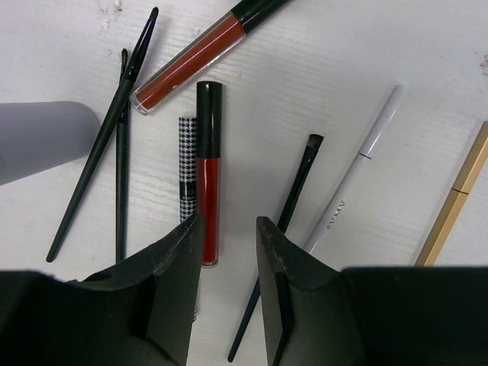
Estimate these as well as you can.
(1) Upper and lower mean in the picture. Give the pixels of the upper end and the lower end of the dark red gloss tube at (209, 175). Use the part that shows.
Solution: (207, 81) and (211, 267)
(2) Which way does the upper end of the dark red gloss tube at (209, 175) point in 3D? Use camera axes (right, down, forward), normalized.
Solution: [0.01, -0.95, -0.31]
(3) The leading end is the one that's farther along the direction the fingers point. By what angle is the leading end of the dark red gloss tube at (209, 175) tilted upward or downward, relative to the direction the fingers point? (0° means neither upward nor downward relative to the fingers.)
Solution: Upward by 58 deg.
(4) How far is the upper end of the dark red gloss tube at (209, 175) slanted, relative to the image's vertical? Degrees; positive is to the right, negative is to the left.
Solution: -1
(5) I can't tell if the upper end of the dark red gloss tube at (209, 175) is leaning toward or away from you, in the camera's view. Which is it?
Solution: Toward me.
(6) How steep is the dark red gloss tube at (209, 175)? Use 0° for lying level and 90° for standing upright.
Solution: 2 deg.
